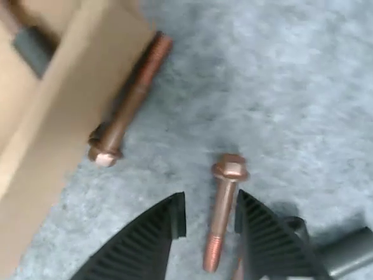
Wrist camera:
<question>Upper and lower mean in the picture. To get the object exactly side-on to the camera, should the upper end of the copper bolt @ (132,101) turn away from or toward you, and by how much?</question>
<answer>turn it away from me by 8 deg</answer>
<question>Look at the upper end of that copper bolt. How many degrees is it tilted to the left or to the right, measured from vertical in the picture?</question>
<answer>to the right by 29 deg</answer>
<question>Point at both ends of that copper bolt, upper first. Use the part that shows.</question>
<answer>(168,36) and (97,164)</answer>
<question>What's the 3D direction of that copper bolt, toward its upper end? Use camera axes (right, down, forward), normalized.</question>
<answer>x=0.51, y=-0.85, z=-0.16</answer>
